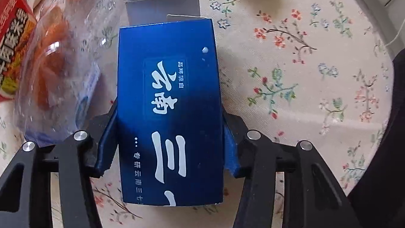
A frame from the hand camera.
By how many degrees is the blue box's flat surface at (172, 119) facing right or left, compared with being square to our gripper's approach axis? Left by 10 degrees.
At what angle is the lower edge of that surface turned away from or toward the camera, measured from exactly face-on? Away from the camera by 2 degrees.
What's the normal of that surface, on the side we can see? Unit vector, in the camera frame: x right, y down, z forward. x=0.05, y=0.01, z=-1.00
